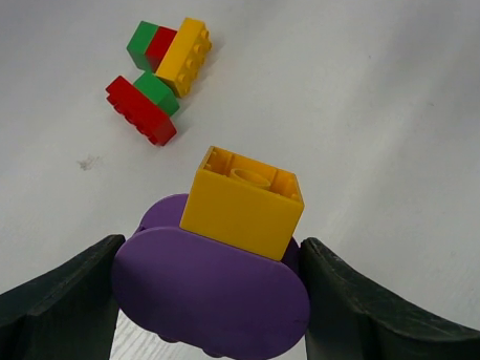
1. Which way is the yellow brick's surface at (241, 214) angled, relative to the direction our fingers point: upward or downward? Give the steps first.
Normal (right, down, forward): (-0.09, 0.22, -0.97)
Fingers: (-0.02, -0.74, 0.67)
Result: Upward
